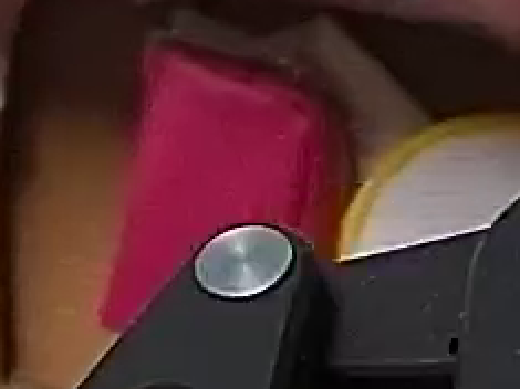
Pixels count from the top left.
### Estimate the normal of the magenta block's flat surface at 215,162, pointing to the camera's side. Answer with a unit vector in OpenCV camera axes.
(-0.31, -0.02, -0.95)

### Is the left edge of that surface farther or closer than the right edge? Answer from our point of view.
Farther

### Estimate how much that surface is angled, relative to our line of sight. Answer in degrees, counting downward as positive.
-3

